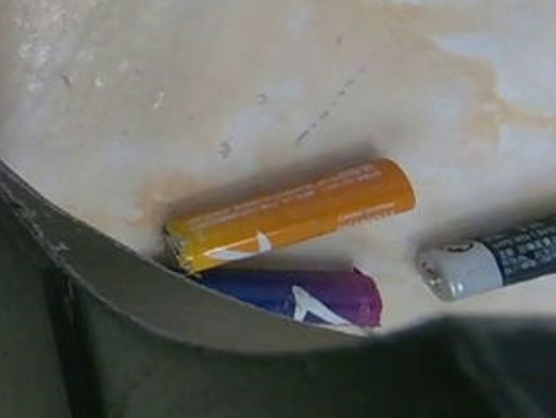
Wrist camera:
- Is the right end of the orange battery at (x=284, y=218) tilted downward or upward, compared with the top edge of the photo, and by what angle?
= Up by 17°
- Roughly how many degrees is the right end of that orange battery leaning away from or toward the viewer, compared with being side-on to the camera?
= Away by 17°
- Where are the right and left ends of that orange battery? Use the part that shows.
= (x=409, y=181) and (x=172, y=252)
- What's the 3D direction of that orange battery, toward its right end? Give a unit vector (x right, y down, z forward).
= (0.90, -0.34, 0.28)
